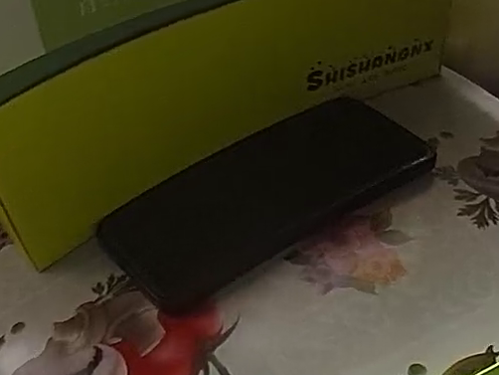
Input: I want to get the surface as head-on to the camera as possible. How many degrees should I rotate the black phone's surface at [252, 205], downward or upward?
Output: Turn it 46° down
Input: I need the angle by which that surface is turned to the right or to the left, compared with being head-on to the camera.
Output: 8° left
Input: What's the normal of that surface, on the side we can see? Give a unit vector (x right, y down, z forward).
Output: (-0.10, -0.74, -0.67)
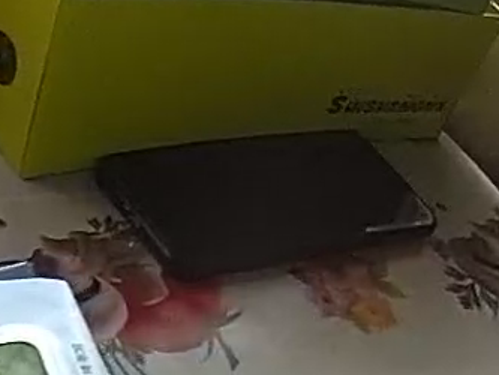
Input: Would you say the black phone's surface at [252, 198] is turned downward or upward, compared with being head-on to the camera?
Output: Up
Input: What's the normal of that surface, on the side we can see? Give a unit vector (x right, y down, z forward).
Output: (0.34, -0.73, -0.59)
